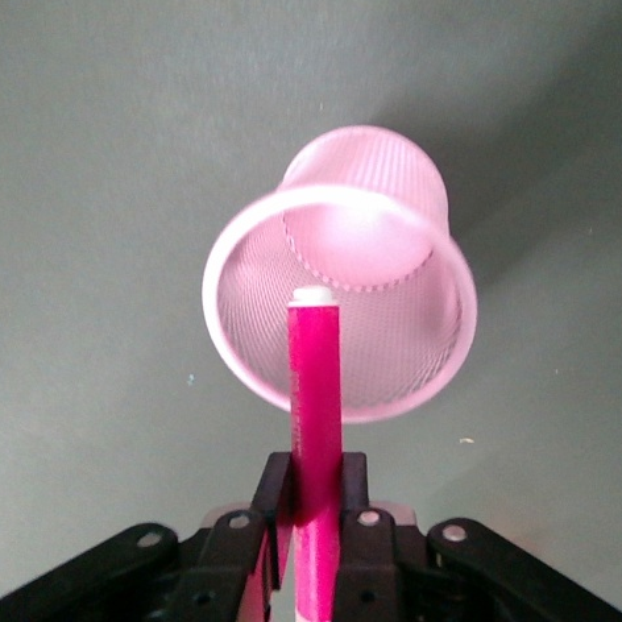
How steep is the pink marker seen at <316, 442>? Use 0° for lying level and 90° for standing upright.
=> 28 degrees.
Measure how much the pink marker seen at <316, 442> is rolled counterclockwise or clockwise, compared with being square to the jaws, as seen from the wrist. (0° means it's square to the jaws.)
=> 0 degrees.
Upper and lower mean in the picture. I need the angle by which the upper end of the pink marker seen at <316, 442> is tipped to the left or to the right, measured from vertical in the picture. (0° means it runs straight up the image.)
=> 1 degree left.
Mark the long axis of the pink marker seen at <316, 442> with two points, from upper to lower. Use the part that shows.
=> <312, 286> and <320, 621>
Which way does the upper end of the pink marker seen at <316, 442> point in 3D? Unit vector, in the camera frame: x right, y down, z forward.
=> x=-0.02, y=-1.00, z=-0.06
